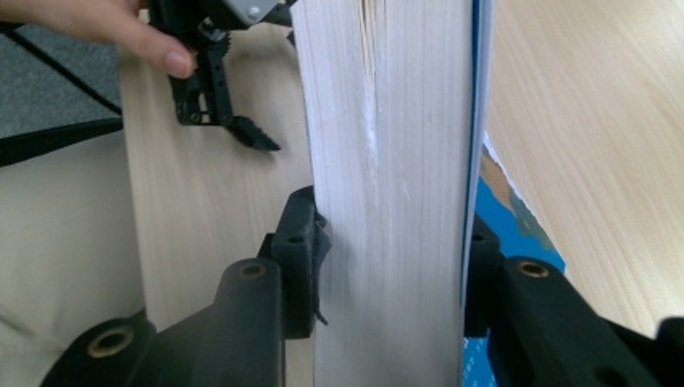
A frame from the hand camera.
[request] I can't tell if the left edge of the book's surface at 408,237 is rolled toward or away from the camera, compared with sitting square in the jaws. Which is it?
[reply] Away from the camera
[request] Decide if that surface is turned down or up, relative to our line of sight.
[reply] Down
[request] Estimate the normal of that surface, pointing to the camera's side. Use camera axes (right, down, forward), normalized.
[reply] x=-0.30, y=0.08, z=-0.95
